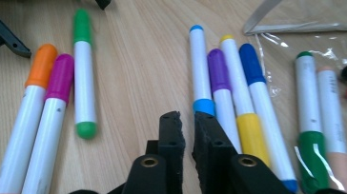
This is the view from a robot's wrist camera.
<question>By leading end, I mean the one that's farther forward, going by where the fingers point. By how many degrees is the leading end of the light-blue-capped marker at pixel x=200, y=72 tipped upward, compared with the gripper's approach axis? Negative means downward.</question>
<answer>45</answer>
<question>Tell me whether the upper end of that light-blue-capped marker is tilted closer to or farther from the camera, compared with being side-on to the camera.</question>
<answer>farther</answer>
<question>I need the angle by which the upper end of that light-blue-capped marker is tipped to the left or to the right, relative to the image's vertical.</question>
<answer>left by 5°</answer>
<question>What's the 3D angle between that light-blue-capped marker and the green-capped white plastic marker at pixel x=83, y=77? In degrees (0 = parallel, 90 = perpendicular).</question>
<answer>12°</answer>
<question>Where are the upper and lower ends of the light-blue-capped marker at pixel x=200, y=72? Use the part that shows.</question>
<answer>x=196, y=24 and x=204, y=116</answer>
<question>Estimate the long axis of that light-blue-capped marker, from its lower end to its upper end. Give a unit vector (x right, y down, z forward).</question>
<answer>x=-0.01, y=-0.85, z=0.53</answer>
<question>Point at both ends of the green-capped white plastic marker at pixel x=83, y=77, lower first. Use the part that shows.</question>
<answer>x=86, y=138 and x=81, y=9</answer>
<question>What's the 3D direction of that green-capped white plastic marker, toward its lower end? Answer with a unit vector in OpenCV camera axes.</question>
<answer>x=0.22, y=0.84, z=-0.50</answer>
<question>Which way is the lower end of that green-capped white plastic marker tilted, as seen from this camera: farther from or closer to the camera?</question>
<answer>closer</answer>
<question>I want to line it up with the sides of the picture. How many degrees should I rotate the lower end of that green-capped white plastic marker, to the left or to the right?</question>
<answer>turn it left by 2°</answer>
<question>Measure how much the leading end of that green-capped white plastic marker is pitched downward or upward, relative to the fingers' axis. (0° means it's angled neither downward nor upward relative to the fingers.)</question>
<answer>up by 46°</answer>
